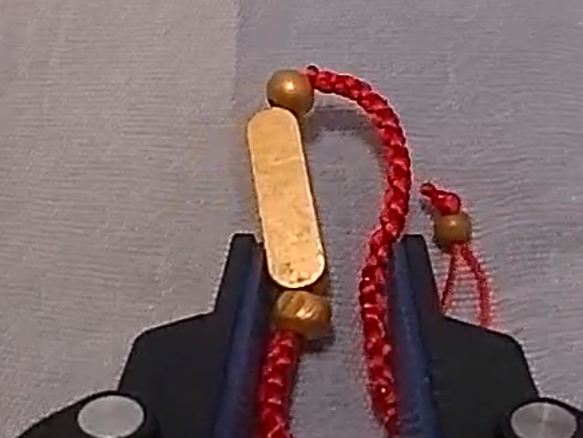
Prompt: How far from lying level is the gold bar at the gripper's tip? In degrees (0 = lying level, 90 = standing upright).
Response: 0°

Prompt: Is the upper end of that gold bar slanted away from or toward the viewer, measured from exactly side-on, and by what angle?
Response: 27° away

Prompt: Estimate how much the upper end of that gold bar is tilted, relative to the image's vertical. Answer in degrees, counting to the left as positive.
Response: 11

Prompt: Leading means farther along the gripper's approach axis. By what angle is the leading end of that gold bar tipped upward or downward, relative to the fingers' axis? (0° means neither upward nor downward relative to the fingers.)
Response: 39° up

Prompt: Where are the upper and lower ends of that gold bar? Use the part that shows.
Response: 268,106 and 302,289

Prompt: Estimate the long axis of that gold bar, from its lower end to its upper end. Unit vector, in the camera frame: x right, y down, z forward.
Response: (-0.17, -0.89, 0.42)

